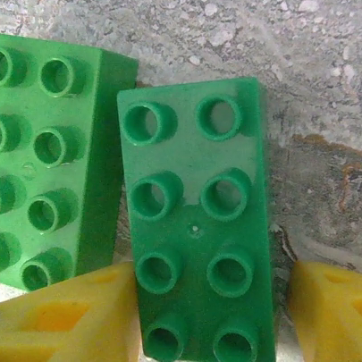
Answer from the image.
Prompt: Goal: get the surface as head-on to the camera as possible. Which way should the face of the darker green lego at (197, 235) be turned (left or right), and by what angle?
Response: Turn it right by 14°.

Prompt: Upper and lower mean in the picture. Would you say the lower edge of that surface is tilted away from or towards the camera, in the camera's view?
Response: Away from the camera.

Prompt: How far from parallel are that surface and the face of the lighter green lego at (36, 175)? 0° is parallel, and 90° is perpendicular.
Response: 2°.

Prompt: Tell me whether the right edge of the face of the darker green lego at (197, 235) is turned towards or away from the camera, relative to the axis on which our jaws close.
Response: Towards the camera.

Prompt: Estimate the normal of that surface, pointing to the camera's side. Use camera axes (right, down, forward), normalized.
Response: [-0.27, 0.21, -0.94]

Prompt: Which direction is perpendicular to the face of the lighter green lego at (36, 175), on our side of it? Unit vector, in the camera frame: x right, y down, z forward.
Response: [-0.31, 0.20, -0.93]

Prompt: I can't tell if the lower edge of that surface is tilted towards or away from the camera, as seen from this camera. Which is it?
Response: Away from the camera.

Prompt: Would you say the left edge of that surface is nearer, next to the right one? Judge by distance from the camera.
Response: No.

